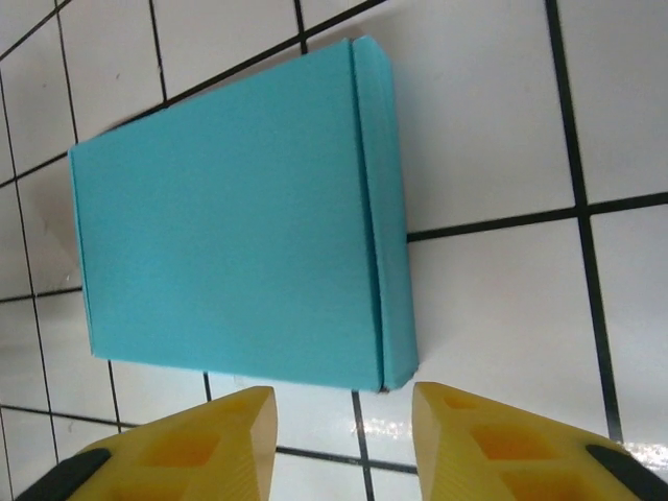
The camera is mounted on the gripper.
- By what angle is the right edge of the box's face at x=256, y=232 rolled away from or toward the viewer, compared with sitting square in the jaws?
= 29 deg toward.
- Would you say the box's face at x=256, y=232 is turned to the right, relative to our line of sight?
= Nope.
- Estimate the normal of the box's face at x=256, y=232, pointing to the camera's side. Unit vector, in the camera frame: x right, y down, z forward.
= x=-0.50, y=0.05, z=-0.86
